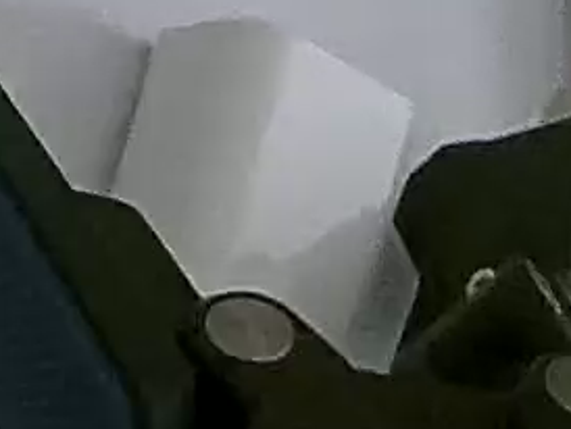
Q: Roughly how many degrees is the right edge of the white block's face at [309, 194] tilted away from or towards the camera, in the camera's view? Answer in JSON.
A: {"direction": "away", "degrees": 49}
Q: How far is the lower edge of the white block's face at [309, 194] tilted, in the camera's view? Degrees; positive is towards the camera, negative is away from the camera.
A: -4
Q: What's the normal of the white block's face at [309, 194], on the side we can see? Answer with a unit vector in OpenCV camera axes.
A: [0.74, 0.06, -0.67]
